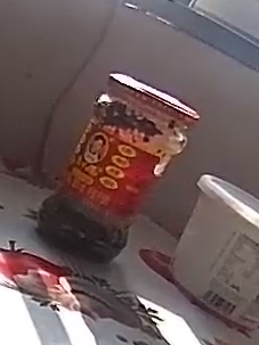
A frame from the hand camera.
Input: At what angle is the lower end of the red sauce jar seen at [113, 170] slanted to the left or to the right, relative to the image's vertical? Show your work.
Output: Ends: lower [71, 254]; upper [155, 87]
Result: 27 deg left
